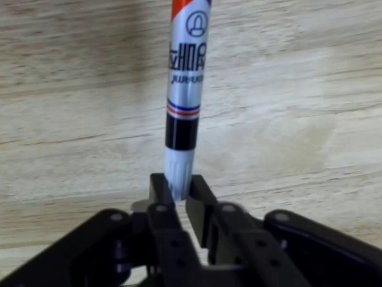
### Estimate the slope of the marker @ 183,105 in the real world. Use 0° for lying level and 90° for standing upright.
4°.

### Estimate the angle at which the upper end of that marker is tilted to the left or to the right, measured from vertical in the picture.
Right by 5°.

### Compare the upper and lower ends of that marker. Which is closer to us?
Upper.

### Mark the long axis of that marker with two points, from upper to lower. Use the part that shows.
193,0 and 174,199

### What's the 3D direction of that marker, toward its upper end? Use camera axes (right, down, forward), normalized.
x=0.10, y=-0.91, z=-0.41

